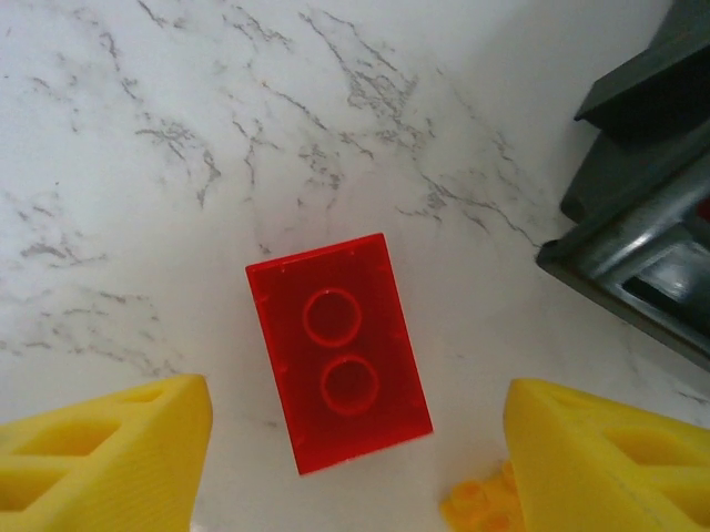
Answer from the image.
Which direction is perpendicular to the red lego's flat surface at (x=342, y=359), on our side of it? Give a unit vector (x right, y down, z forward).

x=0.14, y=-0.03, z=-0.99

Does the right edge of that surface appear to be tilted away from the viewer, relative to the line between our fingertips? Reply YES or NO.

YES

